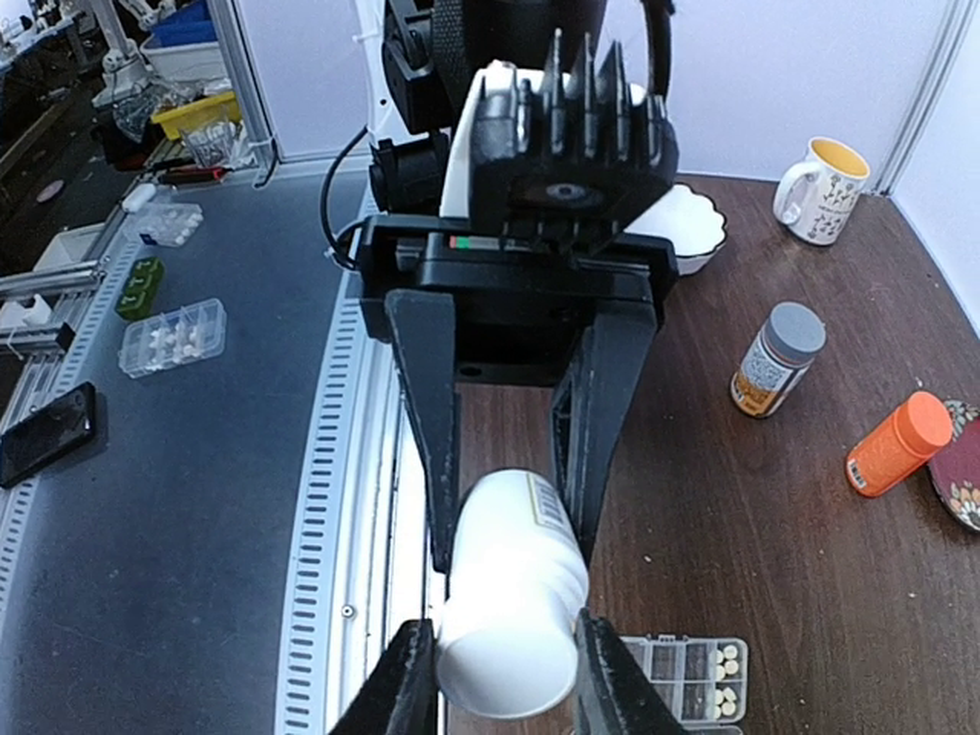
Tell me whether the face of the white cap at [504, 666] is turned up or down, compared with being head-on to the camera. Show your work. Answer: Normal (right, down, forward): x=0.00, y=0.09, z=-1.00
Result: Down.
